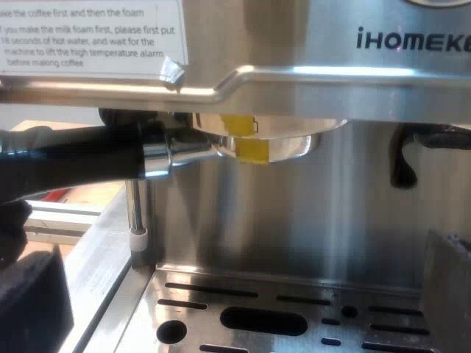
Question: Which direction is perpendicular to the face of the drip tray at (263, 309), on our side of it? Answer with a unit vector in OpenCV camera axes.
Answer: (-0.03, -0.88, -0.48)

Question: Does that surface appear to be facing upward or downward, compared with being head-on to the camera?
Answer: upward

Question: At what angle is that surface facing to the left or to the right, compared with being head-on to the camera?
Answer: 0°

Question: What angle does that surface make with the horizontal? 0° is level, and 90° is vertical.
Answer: 1°

